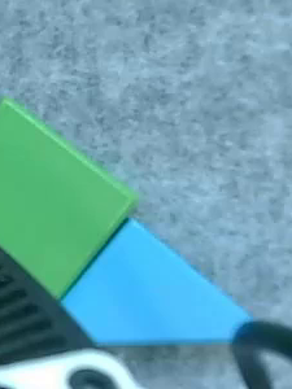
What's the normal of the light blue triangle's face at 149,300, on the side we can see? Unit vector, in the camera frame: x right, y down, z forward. (0.24, 0.12, -0.96)
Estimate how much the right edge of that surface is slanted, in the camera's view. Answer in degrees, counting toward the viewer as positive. -14
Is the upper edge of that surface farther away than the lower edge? No
